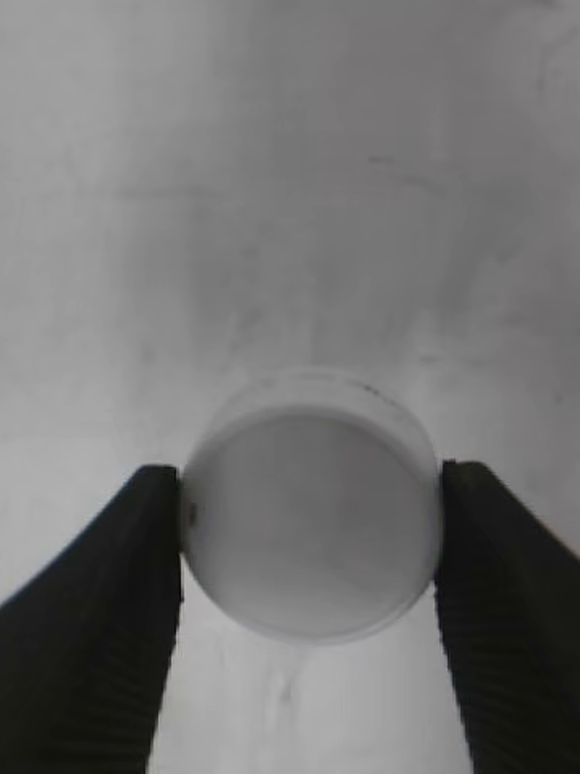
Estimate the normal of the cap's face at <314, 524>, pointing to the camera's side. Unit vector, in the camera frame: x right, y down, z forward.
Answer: x=-0.07, y=0.18, z=-0.98
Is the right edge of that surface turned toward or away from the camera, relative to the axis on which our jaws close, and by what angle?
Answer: toward the camera by 4 degrees
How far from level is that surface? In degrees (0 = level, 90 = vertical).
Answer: 5 degrees
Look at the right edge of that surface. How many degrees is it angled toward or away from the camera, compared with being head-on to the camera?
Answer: toward the camera by 3 degrees
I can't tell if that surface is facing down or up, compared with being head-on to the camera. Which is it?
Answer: down
